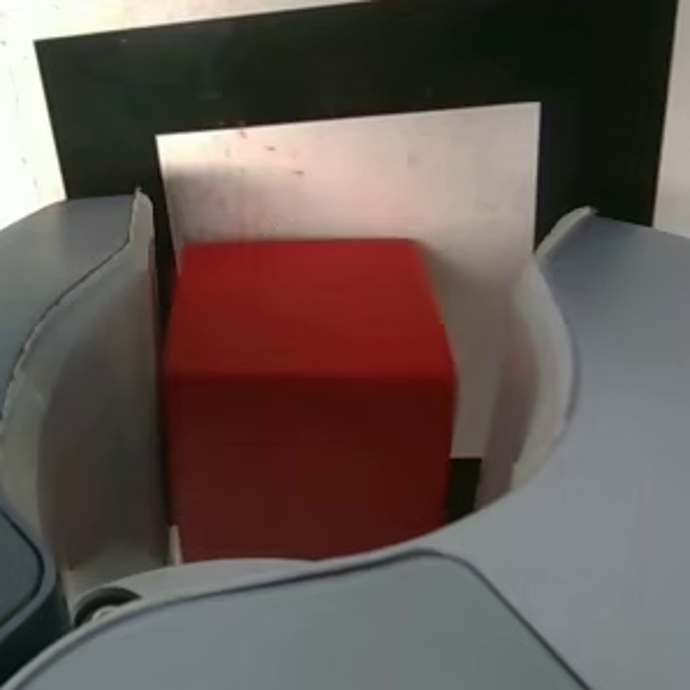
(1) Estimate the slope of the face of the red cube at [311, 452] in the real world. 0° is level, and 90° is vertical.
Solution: 5°.
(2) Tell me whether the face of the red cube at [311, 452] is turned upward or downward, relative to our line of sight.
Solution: Down.
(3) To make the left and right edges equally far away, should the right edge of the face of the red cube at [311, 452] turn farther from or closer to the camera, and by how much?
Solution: 0°.
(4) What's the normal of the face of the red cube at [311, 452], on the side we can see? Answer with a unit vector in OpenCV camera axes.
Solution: [0.04, 0.46, -0.89]
